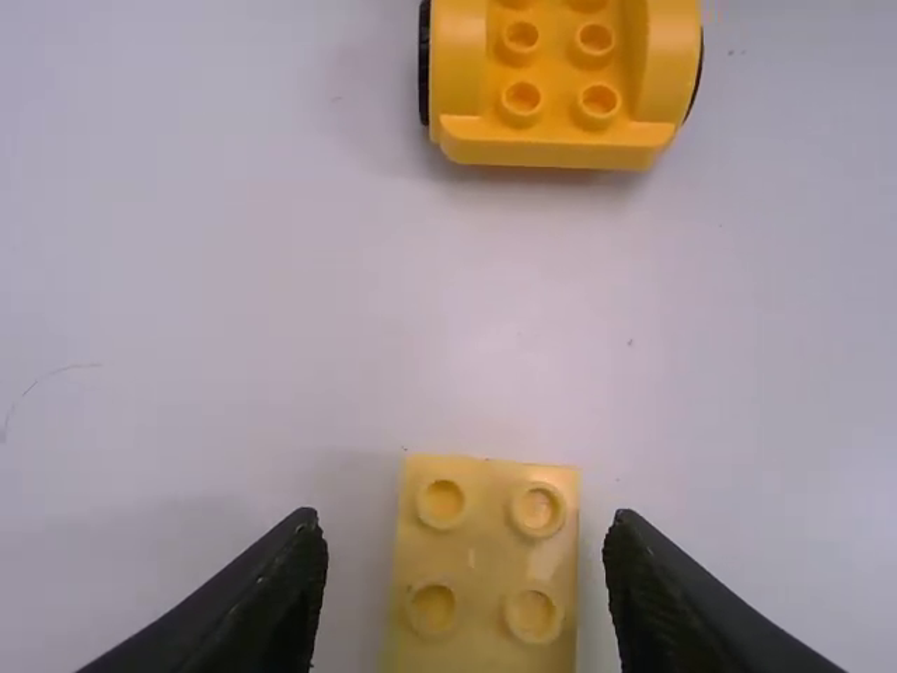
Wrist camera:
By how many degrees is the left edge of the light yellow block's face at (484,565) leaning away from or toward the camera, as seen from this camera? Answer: toward by 3°
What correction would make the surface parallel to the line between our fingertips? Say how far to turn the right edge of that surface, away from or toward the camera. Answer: turn it toward the camera by 1°
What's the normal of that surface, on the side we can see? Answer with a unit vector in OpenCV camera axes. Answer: [0.00, -0.26, -0.97]
